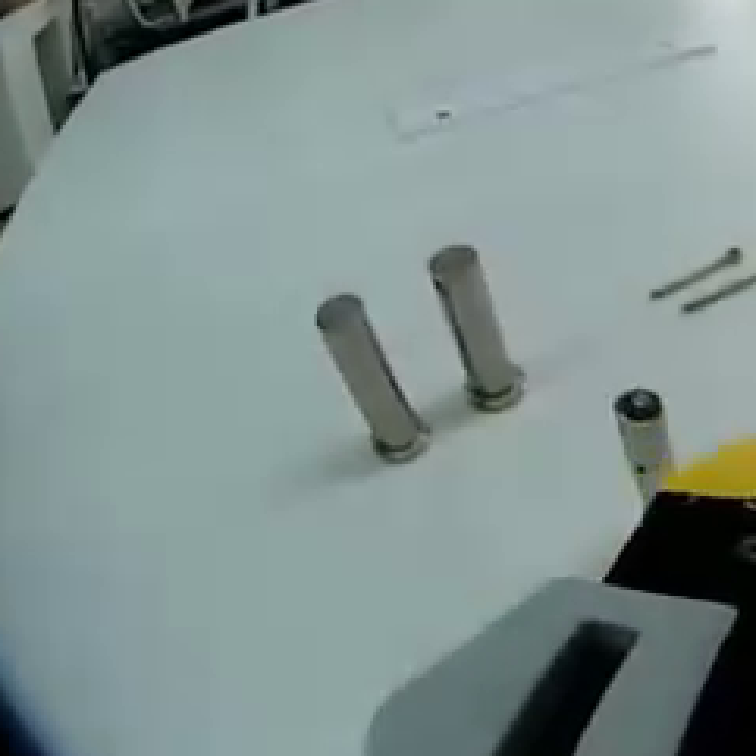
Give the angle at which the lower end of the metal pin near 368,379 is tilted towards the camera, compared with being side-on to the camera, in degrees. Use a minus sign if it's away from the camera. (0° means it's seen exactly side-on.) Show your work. Ends: lower 411,458; upper 331,297
Axis, upper to lower (right, down, forward): (0.34, 0.70, 0.62)
Result: -39
